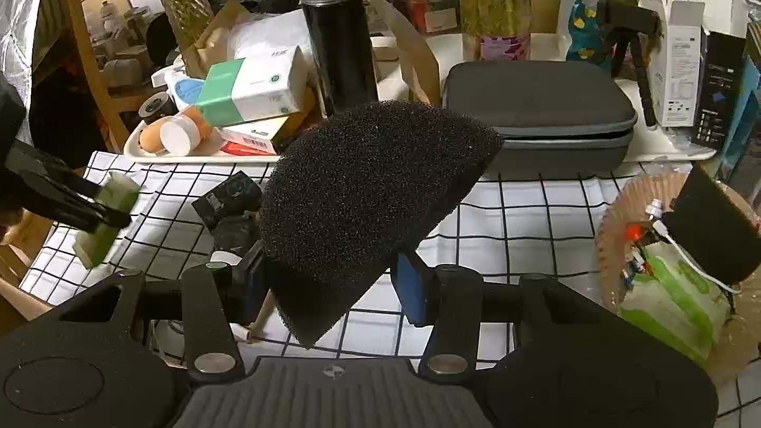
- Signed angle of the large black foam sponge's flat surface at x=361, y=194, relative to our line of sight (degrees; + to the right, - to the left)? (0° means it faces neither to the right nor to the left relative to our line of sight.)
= 0
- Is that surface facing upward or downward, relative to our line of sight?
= down
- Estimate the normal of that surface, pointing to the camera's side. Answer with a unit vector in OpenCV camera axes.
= [0.04, 0.19, -0.98]
